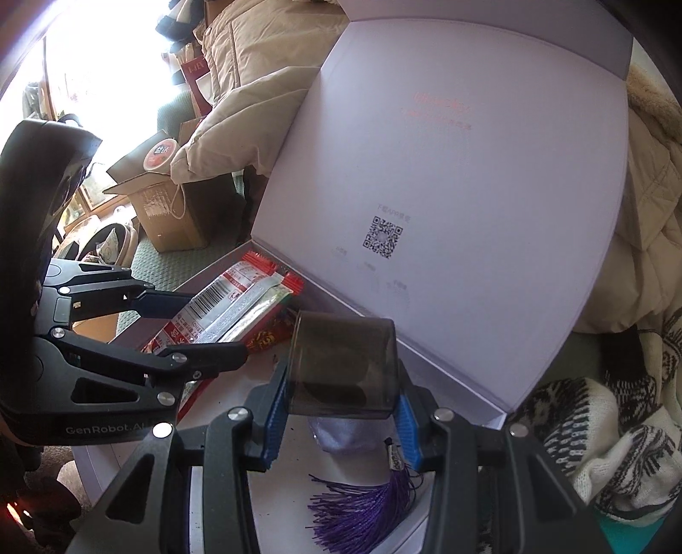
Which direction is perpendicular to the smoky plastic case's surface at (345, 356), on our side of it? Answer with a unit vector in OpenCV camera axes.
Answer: [0.04, -0.67, -0.74]
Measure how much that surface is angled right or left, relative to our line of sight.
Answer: 4 deg right
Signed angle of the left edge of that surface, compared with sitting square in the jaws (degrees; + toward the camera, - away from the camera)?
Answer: 2
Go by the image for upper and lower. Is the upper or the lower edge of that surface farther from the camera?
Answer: upper
